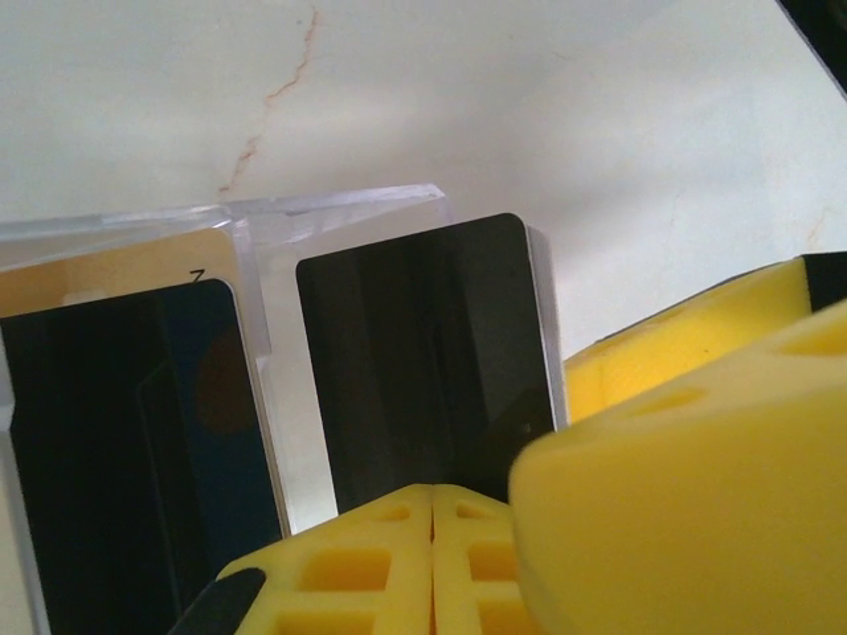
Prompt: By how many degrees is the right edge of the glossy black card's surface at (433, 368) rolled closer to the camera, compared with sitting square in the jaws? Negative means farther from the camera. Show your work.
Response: Normal (right, down, forward): x=-0.47, y=0.06, z=-0.88
Line between the fingertips: x=1.00, y=-0.02, z=-0.02
Result: 27

